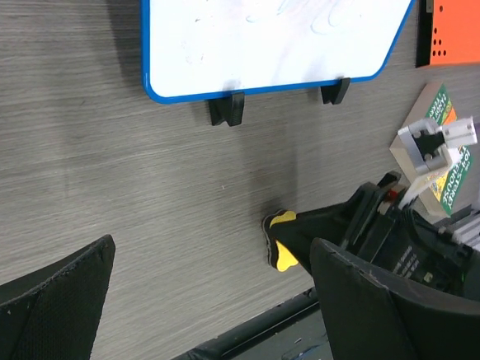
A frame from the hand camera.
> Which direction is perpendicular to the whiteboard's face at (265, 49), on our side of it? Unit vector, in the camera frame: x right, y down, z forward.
(0.55, 0.55, -0.63)
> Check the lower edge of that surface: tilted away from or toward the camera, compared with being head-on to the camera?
Away
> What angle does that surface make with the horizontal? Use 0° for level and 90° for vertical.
26°
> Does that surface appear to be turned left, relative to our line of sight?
No
